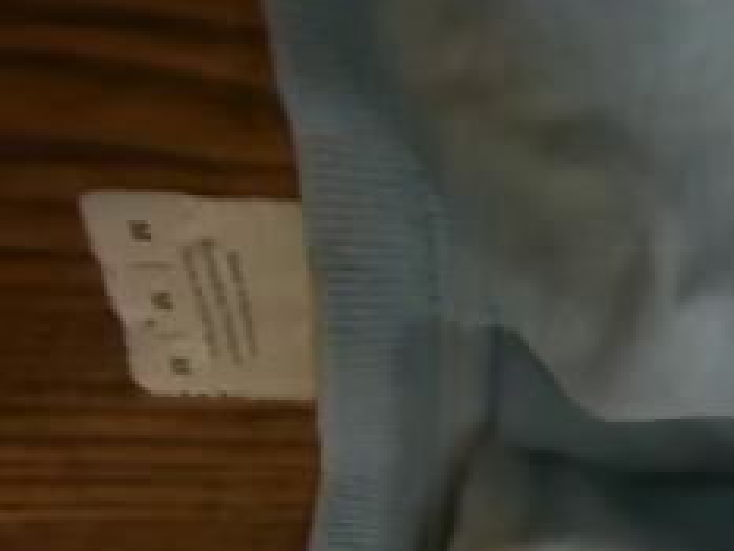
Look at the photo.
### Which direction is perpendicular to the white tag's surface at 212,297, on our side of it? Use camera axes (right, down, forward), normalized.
(-0.31, 0.32, -0.90)

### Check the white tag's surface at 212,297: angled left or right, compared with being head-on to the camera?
left

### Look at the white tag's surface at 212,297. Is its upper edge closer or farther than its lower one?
closer

